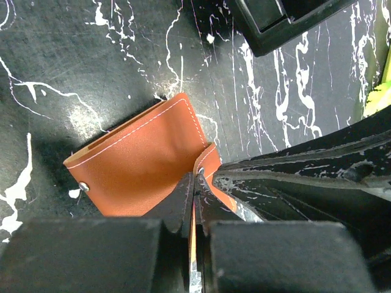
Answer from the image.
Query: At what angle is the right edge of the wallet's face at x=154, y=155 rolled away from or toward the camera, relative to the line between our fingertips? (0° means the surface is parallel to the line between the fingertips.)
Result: Away by 33 degrees
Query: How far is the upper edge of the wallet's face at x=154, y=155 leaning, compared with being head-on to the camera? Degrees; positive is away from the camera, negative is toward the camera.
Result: -7
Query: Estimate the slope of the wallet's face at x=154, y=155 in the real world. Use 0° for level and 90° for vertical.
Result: 3 degrees
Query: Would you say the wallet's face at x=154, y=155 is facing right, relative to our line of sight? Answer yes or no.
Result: Yes
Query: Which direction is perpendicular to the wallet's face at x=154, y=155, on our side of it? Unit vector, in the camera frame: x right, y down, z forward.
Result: (0.54, 0.08, -0.83)
